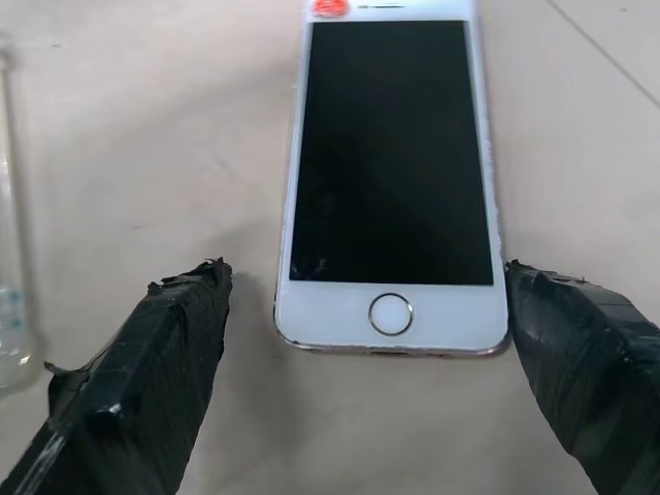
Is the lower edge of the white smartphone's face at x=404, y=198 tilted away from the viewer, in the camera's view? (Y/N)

N

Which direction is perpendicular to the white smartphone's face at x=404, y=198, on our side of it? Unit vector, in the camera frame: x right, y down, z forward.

x=-0.05, y=-0.35, z=-0.93

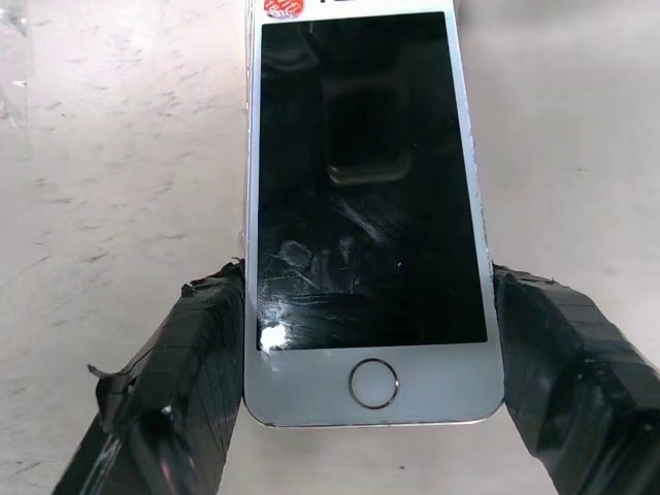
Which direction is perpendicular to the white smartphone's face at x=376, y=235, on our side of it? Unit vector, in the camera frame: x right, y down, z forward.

x=-0.04, y=-0.24, z=-0.97

